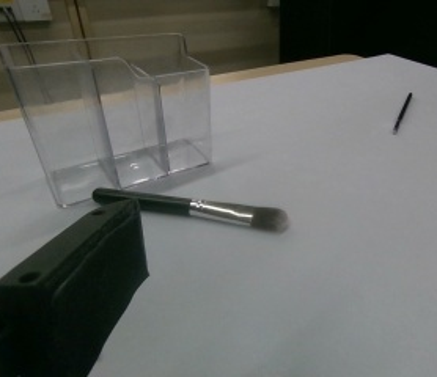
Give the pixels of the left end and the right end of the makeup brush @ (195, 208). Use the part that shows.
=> (93, 191) and (287, 222)
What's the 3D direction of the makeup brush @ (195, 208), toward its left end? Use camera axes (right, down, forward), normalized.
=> [-0.97, -0.15, 0.20]
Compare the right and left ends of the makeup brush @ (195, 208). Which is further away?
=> The left end.
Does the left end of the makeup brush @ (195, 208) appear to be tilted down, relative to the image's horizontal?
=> No.
